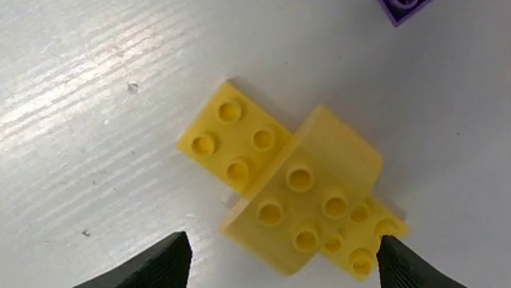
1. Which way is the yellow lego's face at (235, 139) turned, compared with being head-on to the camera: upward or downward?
Down
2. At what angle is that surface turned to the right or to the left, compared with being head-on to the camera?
Left by 3 degrees
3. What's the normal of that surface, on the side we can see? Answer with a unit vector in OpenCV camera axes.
x=-0.02, y=0.24, z=-0.97
